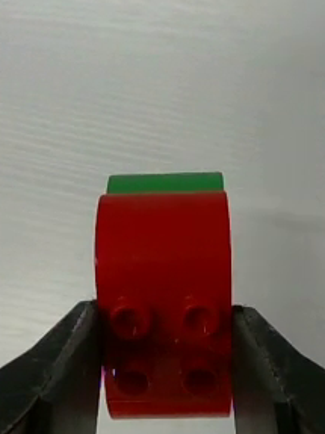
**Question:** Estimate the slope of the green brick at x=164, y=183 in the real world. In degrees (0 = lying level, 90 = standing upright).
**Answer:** 17 deg

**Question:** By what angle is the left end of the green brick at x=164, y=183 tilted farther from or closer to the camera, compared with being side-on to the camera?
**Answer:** closer by 2 deg

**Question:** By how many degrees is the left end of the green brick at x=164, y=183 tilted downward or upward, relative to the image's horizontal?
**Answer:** down by 2 deg

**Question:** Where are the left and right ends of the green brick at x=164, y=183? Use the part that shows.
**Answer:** x=106, y=185 and x=223, y=181

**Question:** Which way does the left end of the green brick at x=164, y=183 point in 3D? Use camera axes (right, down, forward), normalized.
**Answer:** [-1.00, 0.03, -0.03]

